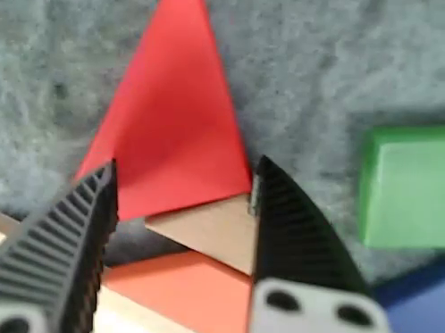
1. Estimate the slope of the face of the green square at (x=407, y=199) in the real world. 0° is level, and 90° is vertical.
4 deg
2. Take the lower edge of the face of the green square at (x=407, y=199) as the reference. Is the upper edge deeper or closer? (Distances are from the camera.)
closer
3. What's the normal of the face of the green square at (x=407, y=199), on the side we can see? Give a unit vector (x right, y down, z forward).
(0.01, 0.47, -0.88)
